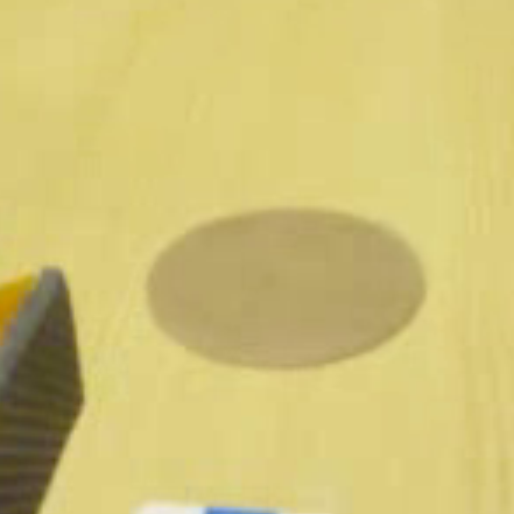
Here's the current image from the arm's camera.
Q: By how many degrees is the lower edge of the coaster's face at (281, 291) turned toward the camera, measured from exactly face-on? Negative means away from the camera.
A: 46
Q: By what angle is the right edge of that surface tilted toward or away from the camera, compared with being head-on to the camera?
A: Toward by 7°.
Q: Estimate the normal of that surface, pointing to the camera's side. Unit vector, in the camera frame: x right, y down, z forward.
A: (-0.09, -0.75, -0.66)
